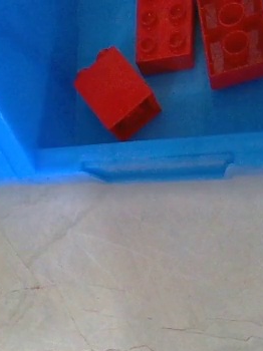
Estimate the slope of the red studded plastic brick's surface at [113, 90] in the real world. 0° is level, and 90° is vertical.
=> 4 degrees.
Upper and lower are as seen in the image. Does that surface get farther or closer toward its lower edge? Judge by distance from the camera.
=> Closer.
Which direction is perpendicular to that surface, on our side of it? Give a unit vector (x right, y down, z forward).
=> x=-0.20, y=-0.22, z=-0.96
